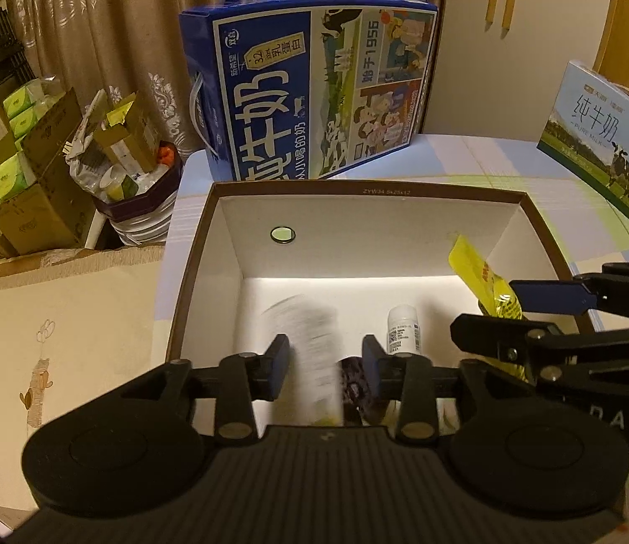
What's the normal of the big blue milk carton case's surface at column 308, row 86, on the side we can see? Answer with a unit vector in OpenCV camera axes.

[0.57, 0.68, -0.46]

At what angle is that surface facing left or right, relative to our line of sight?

35° right

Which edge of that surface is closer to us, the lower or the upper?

The upper edge

